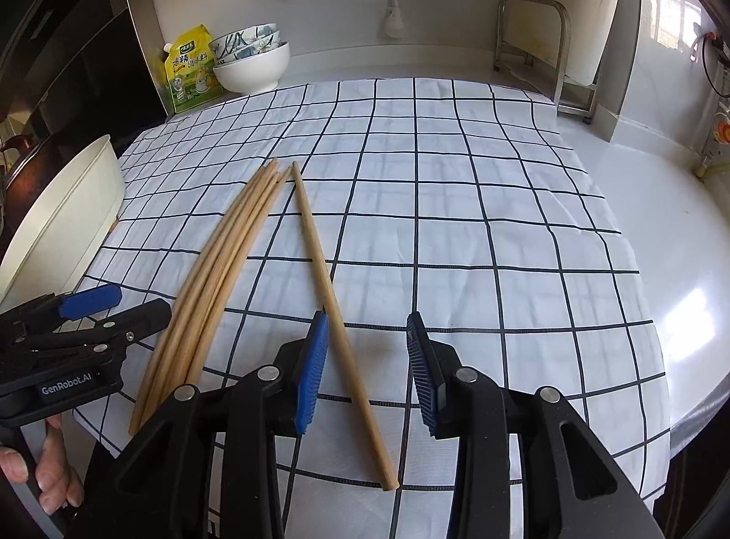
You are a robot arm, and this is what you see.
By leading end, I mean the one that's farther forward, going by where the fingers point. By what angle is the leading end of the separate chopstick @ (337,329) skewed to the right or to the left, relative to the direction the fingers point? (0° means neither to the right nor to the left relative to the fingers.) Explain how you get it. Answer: Ends: upper (293,162); lower (393,489)
Axis, lower to upper (right, down, forward): (-0.31, -0.77, 0.56)
Fingers: (0.00, -0.30, 0.95)
Result: 22° to the left.
